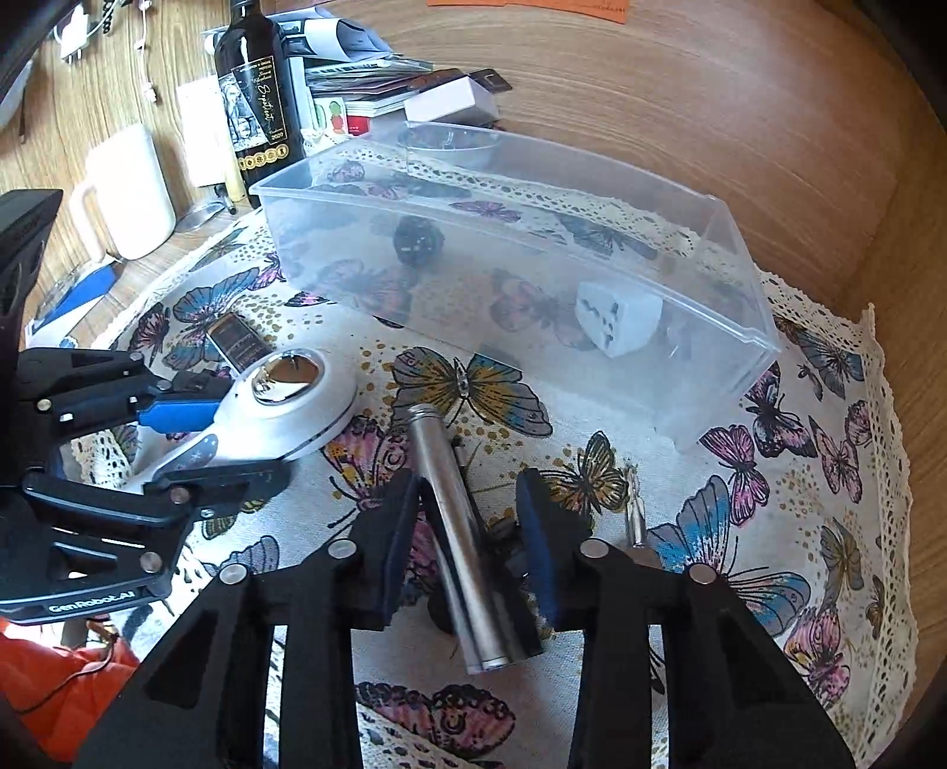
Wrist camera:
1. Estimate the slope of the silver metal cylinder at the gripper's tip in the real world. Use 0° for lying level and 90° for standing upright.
6 degrees
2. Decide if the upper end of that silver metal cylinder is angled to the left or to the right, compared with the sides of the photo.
left
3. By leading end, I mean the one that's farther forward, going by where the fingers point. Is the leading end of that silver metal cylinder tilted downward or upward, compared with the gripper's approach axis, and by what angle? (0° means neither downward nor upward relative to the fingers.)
up by 34 degrees
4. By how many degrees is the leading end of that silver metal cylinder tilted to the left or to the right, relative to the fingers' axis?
left by 17 degrees
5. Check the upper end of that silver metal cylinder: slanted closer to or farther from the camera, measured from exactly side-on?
farther
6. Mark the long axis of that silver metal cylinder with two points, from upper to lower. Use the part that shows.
<422, 403> and <494, 668>
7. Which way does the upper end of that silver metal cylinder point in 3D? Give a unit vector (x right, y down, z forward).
x=-0.26, y=-0.71, z=0.65
